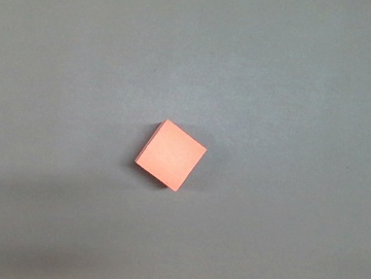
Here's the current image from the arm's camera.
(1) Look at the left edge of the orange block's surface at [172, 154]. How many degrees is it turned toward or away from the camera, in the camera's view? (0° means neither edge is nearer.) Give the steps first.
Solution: Normal (right, down, forward): [0.16, 0.00, -0.99]
Result: 7° toward the camera
